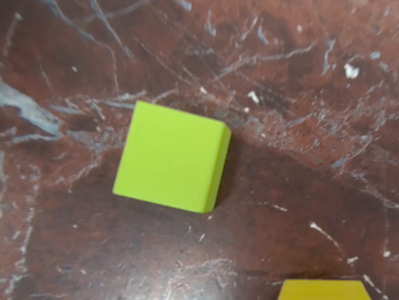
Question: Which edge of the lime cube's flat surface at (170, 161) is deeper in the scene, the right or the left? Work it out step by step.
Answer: Normal (right, down, forward): (-0.28, -0.12, -0.95)
Result: left

